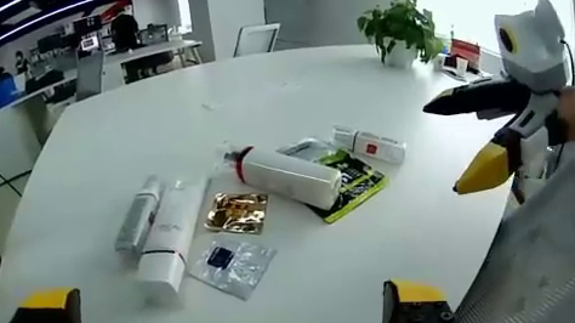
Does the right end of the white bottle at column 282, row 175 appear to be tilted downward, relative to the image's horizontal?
Yes.
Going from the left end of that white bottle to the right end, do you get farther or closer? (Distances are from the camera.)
Closer.
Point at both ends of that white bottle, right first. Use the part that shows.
column 339, row 194 and column 224, row 156
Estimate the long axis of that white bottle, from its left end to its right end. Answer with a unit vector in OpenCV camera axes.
(0.90, 0.27, -0.34)
